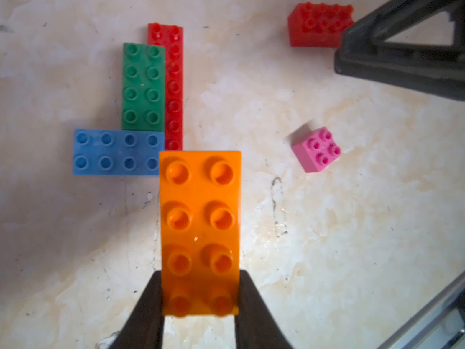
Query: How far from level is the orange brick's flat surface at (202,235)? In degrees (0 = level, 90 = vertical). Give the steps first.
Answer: Normal (right, down, forward): x=0.15, y=0.12, z=-0.98
Up: x=0.33, y=-0.05, z=-0.94
Result: 15°
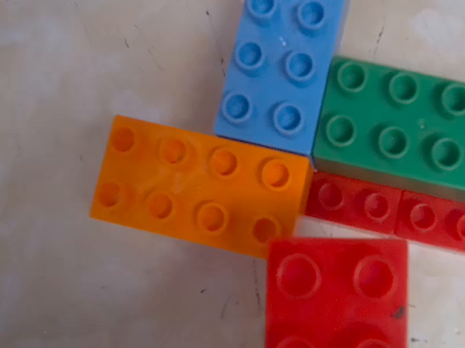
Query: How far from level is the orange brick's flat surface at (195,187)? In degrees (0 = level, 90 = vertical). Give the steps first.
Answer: Normal (right, down, forward): x=-0.29, y=-0.15, z=-0.95
Up: x=-0.26, y=-0.19, z=-0.95
Result: 3°
